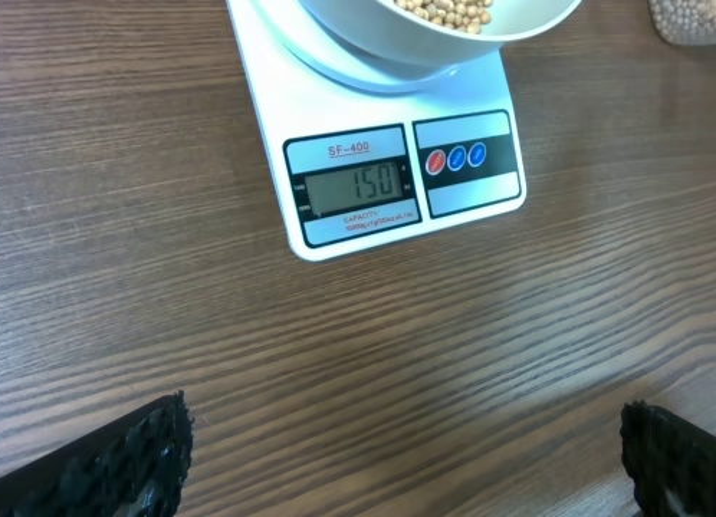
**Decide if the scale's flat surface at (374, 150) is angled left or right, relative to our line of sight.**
right

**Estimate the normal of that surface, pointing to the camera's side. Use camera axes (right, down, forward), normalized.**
x=0.32, y=0.03, z=-0.95

